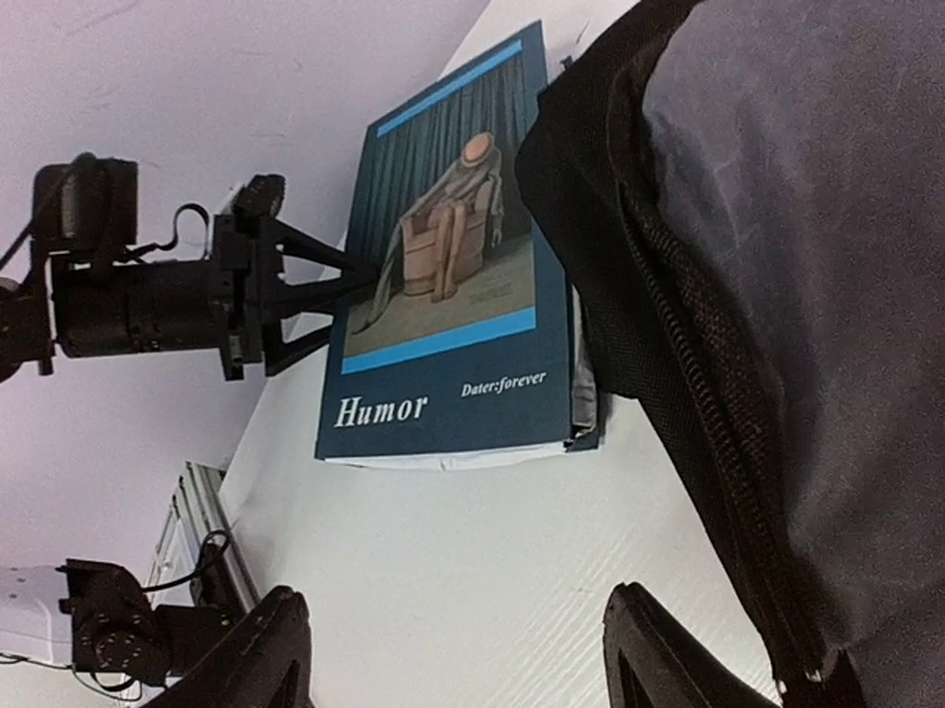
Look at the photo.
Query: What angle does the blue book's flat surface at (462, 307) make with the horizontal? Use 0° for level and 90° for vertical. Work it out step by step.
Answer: Normal (right, down, forward): (-0.61, -0.28, -0.74)
Up: (-0.64, -0.30, -0.71)
Result: 2°
